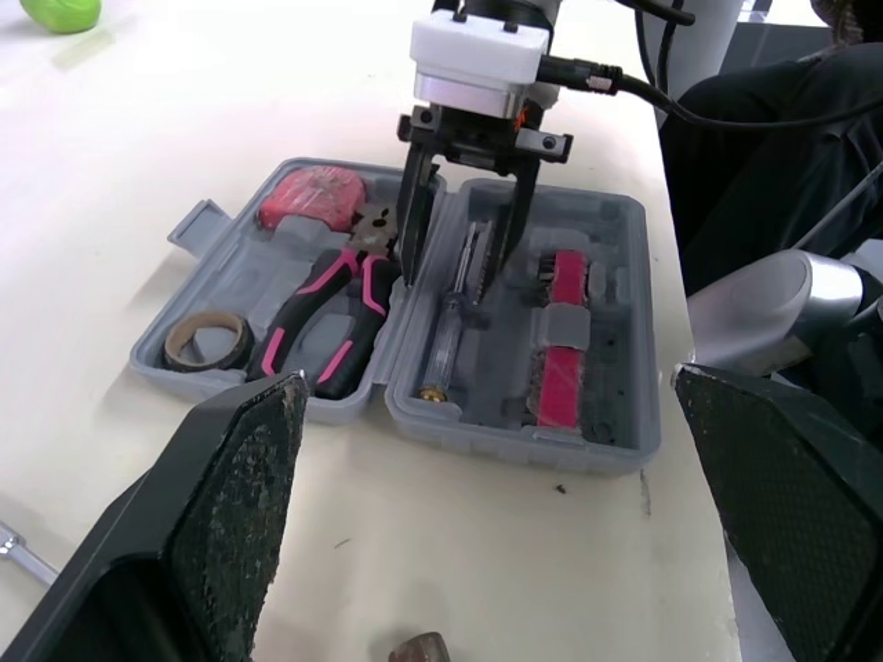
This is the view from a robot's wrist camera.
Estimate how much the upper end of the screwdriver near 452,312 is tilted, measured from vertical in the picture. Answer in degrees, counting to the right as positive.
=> 13
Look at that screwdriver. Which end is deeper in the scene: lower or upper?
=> Upper.
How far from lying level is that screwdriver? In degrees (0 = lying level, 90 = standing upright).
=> 2 deg.
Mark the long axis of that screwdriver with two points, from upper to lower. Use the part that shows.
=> 473,221 and 432,401
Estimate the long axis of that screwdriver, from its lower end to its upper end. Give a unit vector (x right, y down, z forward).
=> [0.18, -0.75, 0.64]
